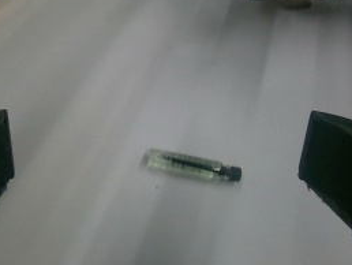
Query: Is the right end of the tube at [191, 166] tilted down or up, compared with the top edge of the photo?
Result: Down
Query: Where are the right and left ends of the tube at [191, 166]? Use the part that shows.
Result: [240, 176] and [145, 156]
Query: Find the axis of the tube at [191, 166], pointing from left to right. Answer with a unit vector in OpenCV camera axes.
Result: x=0.98, y=0.19, z=0.07
